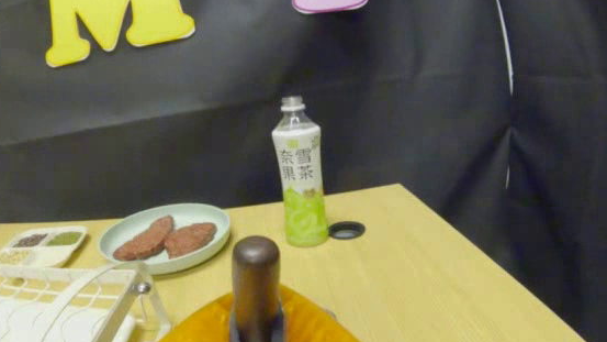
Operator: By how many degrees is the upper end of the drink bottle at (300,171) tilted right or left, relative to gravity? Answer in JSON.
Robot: {"direction": "right", "degrees": 4}
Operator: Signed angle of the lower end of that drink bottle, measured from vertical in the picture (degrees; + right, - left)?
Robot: 6
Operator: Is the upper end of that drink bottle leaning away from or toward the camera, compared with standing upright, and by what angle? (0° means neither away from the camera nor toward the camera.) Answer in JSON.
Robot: {"direction": "away", "degrees": 7}
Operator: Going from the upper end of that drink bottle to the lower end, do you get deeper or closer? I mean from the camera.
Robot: Deeper.
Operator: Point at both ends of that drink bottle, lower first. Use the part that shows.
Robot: (307,246) and (291,96)
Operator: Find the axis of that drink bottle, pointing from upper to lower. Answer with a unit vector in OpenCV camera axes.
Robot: [0.09, 0.98, 0.19]
